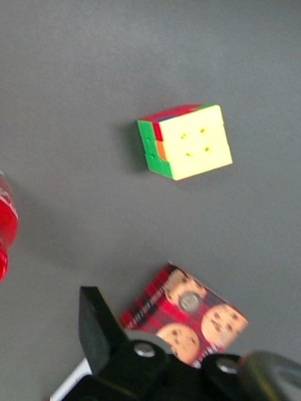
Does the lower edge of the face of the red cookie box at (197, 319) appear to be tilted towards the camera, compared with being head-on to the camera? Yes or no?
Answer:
No
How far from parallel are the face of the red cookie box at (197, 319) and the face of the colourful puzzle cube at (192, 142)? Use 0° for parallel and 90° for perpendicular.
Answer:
2°
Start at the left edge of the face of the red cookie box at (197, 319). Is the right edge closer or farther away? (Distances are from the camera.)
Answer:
Farther away
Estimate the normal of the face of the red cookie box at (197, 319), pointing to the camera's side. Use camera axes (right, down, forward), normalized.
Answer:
(0.38, 0.23, -0.90)
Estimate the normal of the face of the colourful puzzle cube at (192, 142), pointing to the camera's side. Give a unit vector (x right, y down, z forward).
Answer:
(0.38, 0.20, -0.90)
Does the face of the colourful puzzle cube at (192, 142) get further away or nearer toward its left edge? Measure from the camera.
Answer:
Nearer
